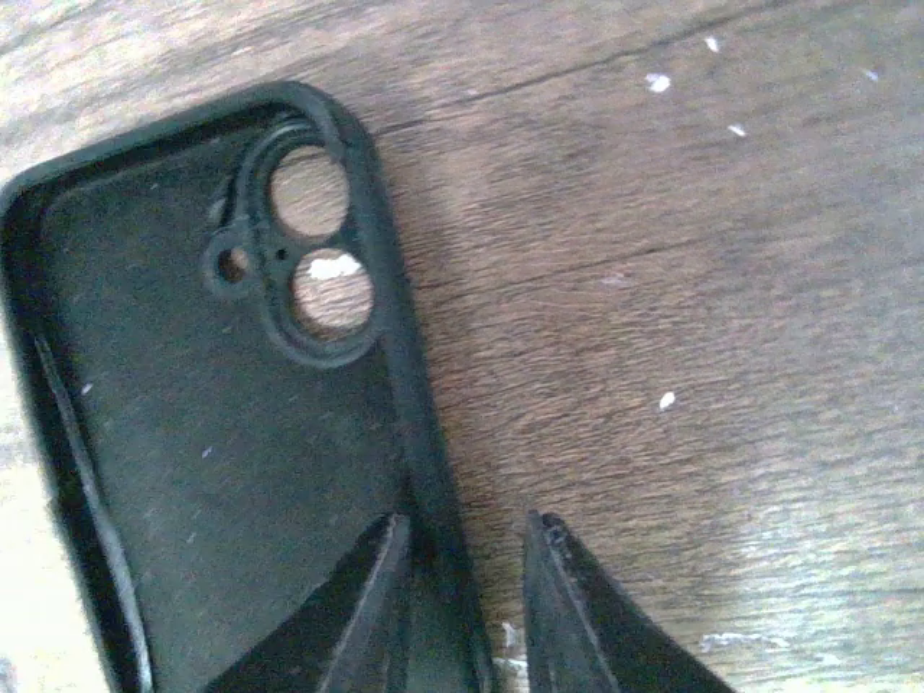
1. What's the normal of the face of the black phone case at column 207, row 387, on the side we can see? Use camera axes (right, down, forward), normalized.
x=-0.20, y=0.11, z=-0.97
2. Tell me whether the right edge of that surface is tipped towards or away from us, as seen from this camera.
Towards
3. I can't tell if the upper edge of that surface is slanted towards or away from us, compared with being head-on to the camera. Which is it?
Towards
